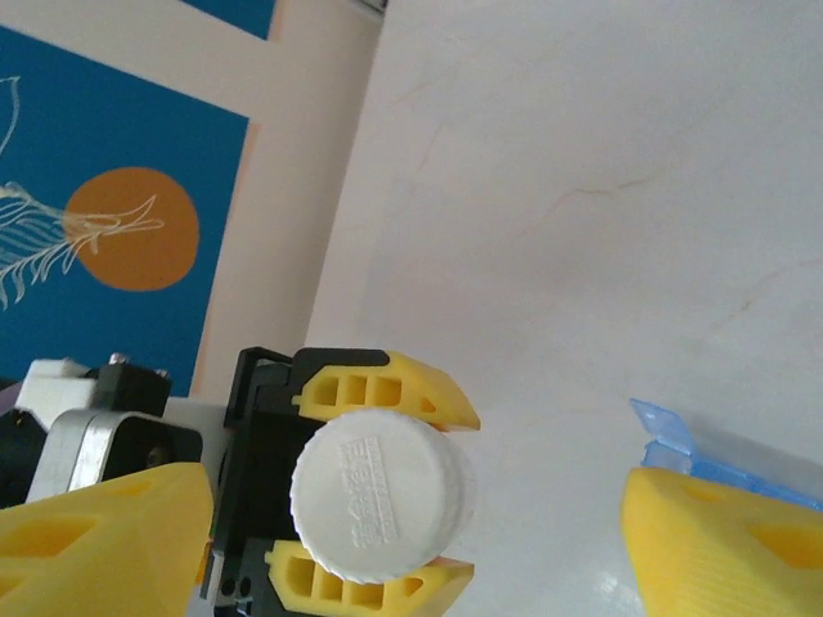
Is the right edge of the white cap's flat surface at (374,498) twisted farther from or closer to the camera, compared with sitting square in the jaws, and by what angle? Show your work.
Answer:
Normal (right, down, forward): x=-0.16, y=-0.32, z=-0.93
Line between the fingertips: x=1.00, y=0.01, z=0.00
Result: 9 degrees closer to the camera
